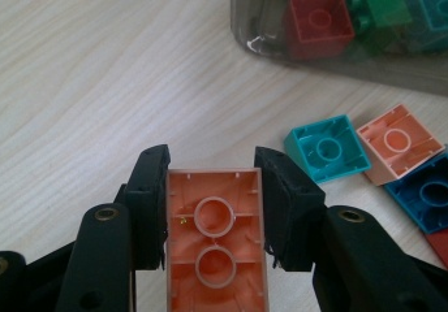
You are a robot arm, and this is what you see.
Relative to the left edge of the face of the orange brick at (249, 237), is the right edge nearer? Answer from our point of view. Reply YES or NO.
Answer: NO
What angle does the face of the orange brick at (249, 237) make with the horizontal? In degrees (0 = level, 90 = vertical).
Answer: 5 degrees
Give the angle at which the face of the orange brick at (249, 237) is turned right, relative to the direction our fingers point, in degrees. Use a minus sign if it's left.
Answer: -2
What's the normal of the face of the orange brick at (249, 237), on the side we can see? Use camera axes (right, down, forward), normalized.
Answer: x=0.10, y=-0.21, z=-0.97
